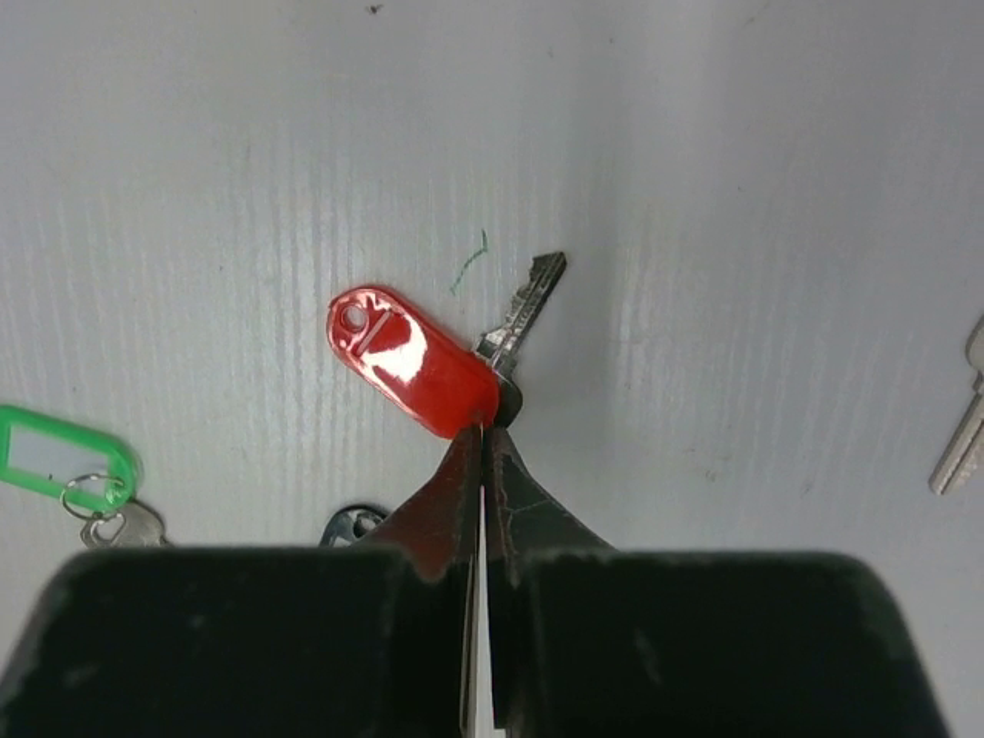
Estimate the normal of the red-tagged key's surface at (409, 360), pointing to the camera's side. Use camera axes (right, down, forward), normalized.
(-0.12, 0.28, -0.95)
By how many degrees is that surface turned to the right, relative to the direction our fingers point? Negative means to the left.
-9
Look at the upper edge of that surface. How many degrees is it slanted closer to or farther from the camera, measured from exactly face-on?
16° closer
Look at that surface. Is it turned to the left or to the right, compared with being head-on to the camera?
left
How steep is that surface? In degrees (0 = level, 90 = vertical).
4°
